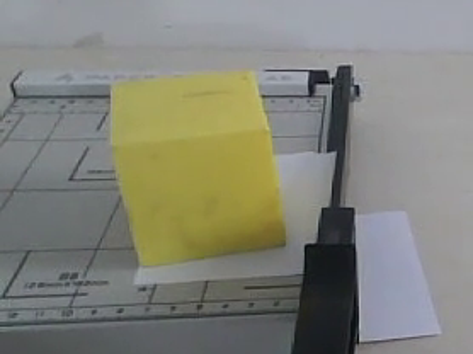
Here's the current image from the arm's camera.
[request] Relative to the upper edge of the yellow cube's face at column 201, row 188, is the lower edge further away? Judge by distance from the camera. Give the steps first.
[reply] Normal (right, down, forward): x=0.09, y=0.47, z=-0.88
Result: yes
